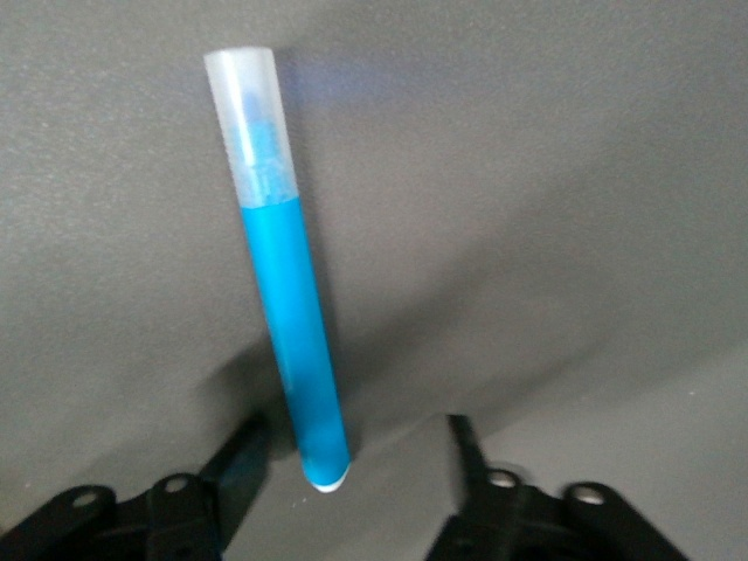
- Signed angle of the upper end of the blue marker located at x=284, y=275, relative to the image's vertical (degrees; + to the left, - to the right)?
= 12
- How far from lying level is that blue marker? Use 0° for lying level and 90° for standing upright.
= 0 degrees
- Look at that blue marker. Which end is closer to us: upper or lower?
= Upper
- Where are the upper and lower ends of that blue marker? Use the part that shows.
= x=235, y=48 and x=331, y=491
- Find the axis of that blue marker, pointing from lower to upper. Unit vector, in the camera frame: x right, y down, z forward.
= x=-0.12, y=-0.91, z=-0.39
